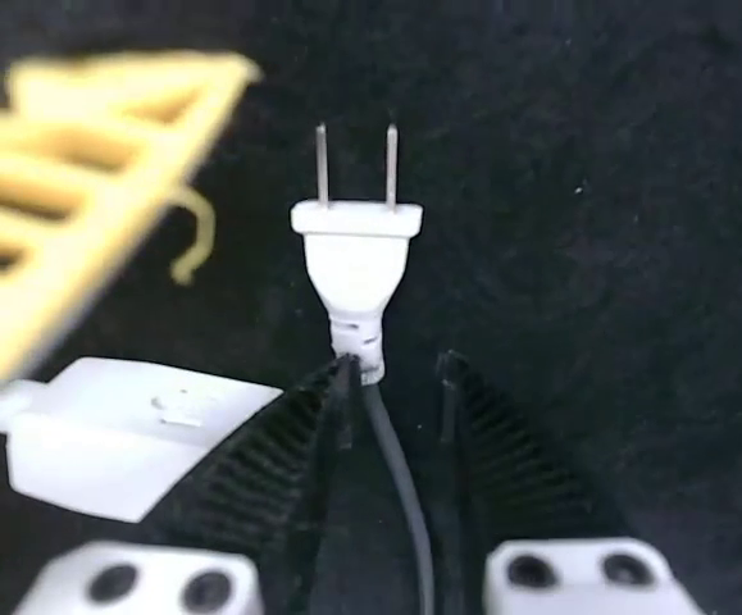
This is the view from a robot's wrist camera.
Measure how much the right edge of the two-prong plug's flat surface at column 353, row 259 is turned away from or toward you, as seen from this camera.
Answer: 11° toward me.
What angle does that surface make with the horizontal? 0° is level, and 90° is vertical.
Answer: 4°.
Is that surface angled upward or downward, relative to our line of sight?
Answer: Downward.
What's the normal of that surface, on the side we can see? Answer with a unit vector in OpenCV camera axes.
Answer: (-0.16, 0.40, -0.90)
